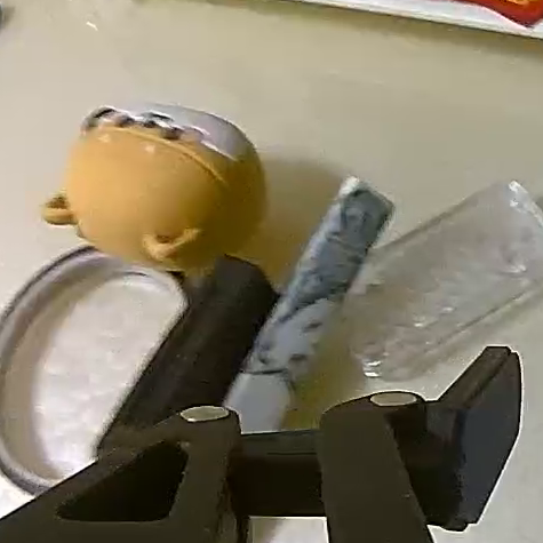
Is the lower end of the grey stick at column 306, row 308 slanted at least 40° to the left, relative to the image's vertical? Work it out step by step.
Ends: lower column 243, row 430; upper column 373, row 187
Result: No.

